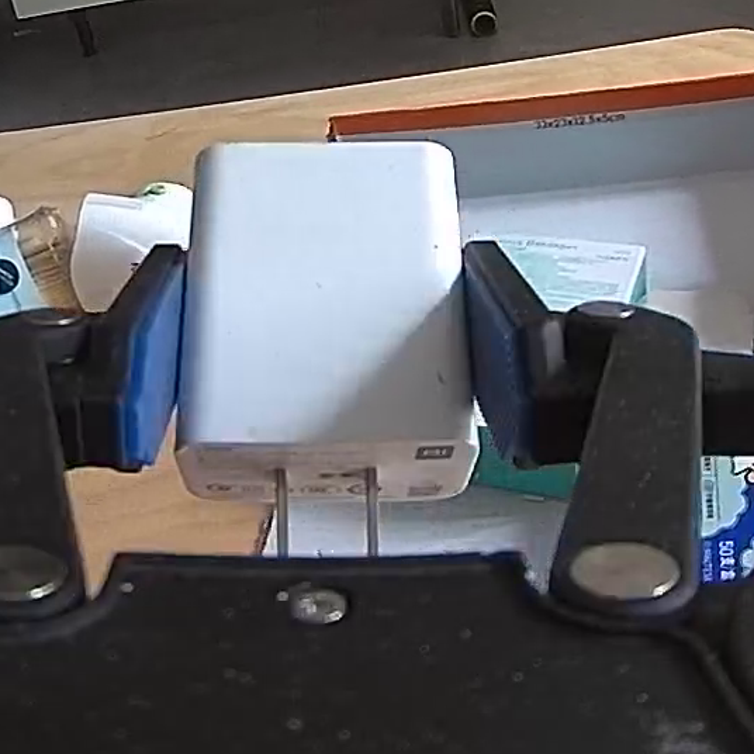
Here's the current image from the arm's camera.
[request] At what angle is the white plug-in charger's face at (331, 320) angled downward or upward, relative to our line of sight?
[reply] 27° up
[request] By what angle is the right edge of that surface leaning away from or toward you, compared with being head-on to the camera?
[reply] 0°
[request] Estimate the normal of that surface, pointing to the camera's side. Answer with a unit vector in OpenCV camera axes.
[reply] (0.03, -0.40, -0.91)
